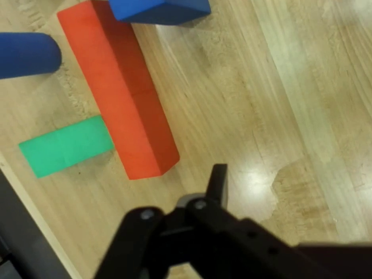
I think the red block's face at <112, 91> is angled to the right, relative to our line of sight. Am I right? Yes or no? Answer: no
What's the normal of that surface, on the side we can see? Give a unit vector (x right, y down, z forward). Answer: (-0.39, 0.31, -0.87)
